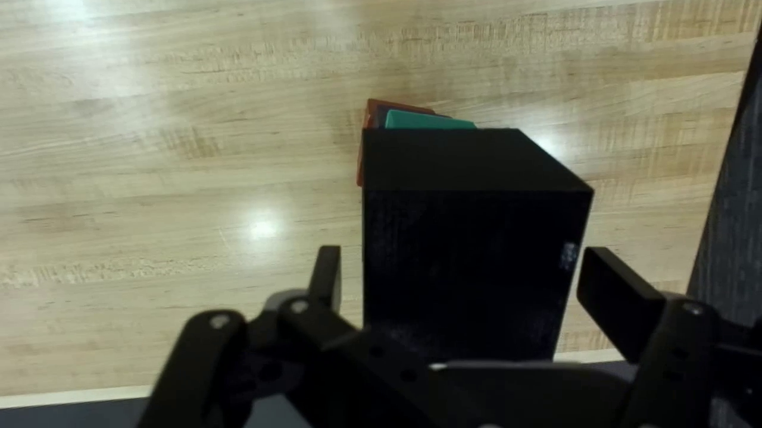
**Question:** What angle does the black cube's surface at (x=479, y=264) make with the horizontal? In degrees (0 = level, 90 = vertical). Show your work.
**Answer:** Normal (right, down, forward): (-0.02, 0.44, -0.90)
Up: (0.00, 0.45, -0.89)
Result: 1°

